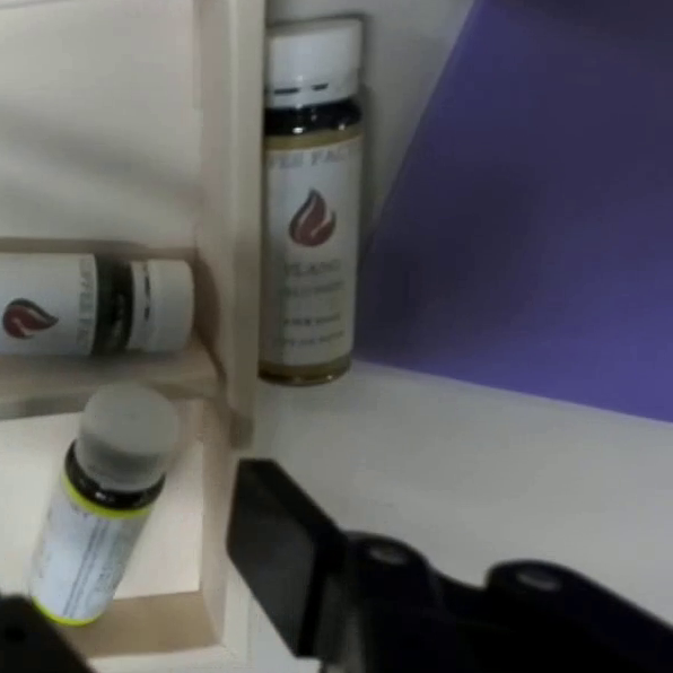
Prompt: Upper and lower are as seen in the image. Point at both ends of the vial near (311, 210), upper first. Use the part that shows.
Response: (322, 20) and (302, 384)

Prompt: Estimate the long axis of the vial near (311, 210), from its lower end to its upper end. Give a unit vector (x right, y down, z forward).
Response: x=0.04, y=-0.92, z=-0.38

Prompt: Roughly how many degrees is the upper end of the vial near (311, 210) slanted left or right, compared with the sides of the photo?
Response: 3 deg right.

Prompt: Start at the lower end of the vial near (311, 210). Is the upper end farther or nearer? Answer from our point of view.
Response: Nearer.

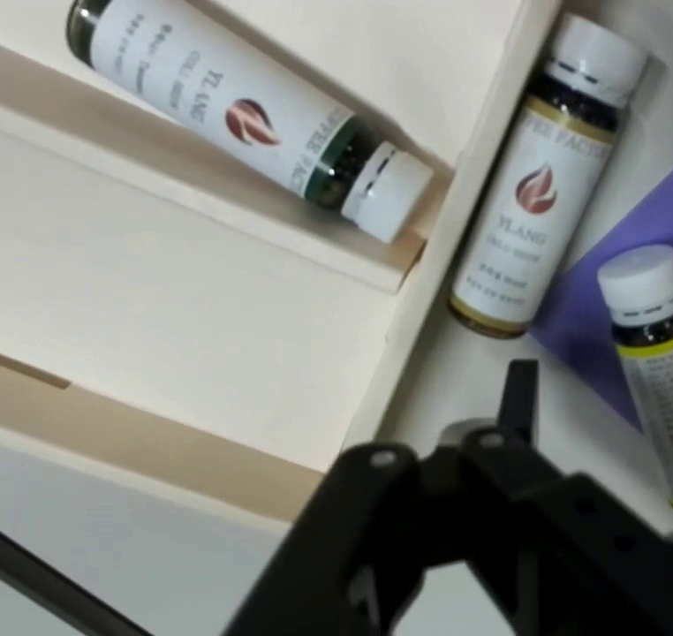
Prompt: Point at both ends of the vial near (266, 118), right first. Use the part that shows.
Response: (414, 207) and (74, 3)

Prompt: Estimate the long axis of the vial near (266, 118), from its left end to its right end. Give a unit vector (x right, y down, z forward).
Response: x=0.87, y=0.49, z=-0.03

